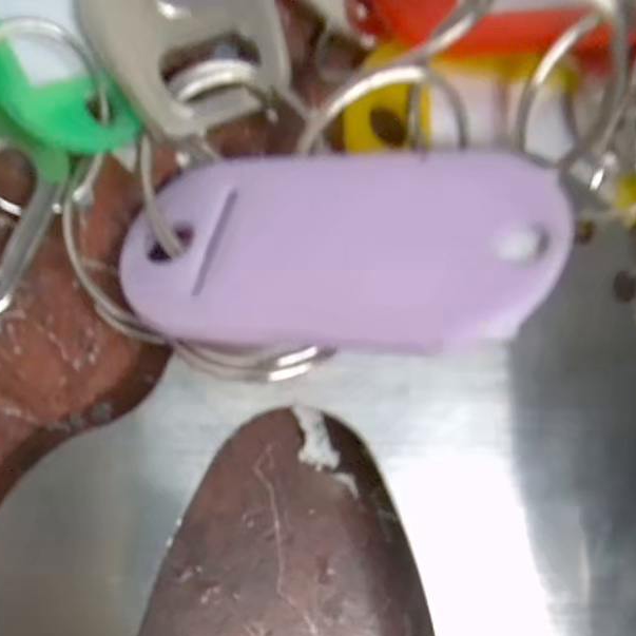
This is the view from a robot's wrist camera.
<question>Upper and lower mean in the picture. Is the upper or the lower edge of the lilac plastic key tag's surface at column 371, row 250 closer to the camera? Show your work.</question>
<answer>Normal (right, down, forward): x=-0.25, y=-0.58, z=-0.78
Result: The lower edge.</answer>
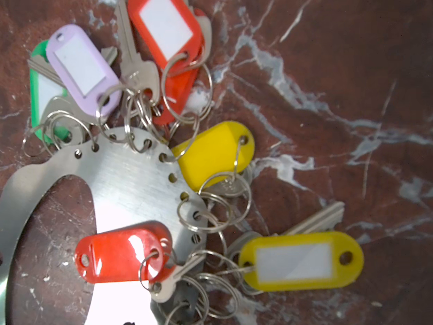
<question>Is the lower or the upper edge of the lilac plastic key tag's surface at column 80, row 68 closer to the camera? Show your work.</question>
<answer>Normal (right, down, forward): x=0.00, y=-0.15, z=-0.99
Result: The lower edge.</answer>
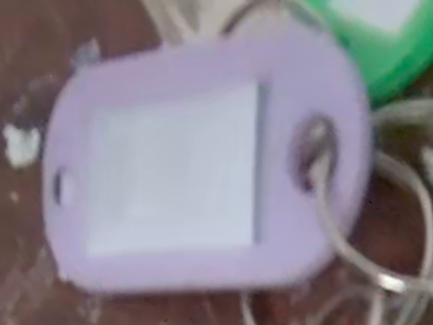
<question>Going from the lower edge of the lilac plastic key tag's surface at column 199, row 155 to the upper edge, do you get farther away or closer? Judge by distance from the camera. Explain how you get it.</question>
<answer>Normal (right, down, forward): x=-0.53, y=-0.46, z=-0.72
Result: Farther away.</answer>
